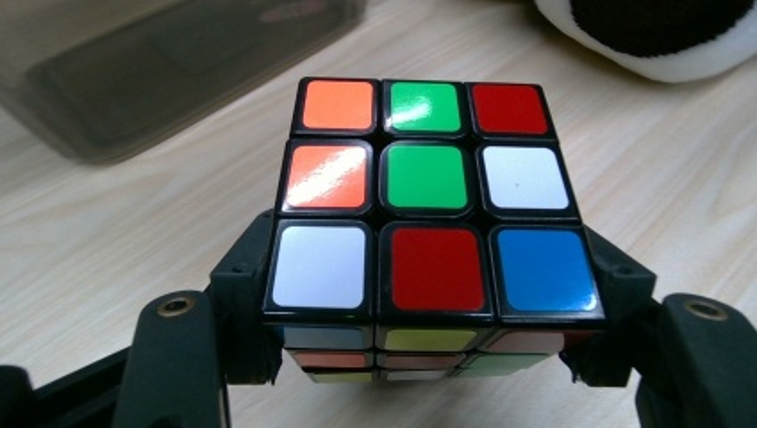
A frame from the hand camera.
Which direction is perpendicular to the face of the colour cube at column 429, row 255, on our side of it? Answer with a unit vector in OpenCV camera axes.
[0.01, -0.49, -0.87]
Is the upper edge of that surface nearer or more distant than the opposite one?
more distant
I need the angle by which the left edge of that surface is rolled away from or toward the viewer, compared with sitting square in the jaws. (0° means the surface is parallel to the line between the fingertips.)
toward by 1 degree
